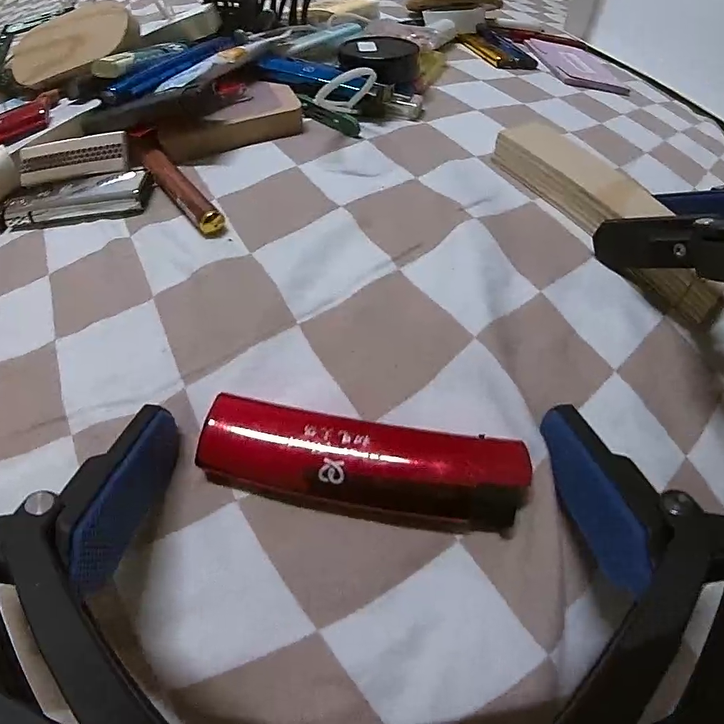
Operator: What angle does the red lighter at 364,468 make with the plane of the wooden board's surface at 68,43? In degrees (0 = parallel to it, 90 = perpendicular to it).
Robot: 14 degrees
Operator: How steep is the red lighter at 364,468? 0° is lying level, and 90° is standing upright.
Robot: 0 degrees
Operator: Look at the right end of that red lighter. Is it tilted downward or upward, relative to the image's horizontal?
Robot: down
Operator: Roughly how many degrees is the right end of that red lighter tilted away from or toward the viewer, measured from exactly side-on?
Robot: toward by 2 degrees
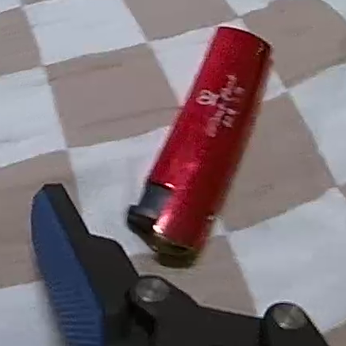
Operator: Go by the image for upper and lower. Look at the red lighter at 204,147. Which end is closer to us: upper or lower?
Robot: lower
